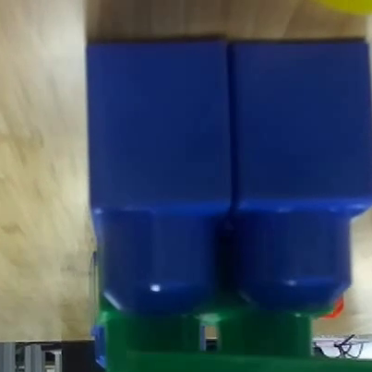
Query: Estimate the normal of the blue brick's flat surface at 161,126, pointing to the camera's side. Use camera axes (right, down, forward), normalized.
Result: (0.06, -0.22, -0.97)
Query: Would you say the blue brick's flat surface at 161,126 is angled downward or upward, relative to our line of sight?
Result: upward
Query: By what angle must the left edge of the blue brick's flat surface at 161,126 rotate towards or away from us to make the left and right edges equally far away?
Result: turn it 2° away from us
